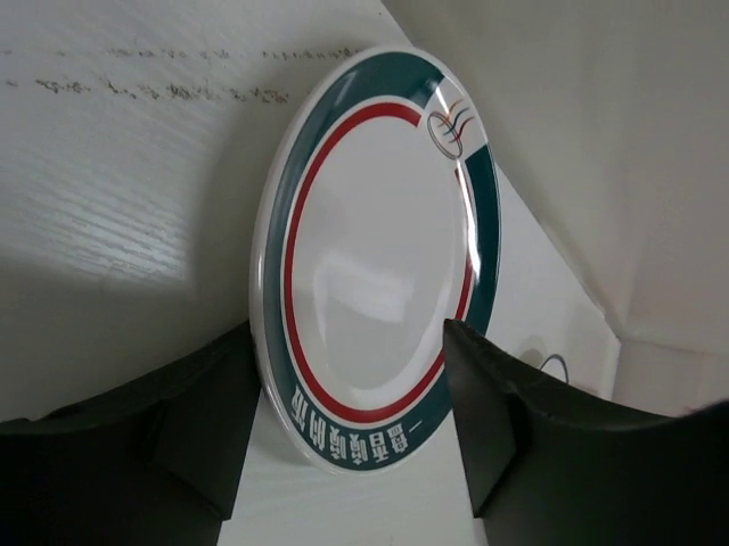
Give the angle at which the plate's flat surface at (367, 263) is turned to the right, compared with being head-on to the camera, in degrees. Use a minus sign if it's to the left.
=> 52
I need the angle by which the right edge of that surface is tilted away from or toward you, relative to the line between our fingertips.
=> away from me by 52°
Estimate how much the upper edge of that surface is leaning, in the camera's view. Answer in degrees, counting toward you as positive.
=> 10
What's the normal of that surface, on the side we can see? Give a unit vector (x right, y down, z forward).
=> (0.78, 0.12, -0.61)
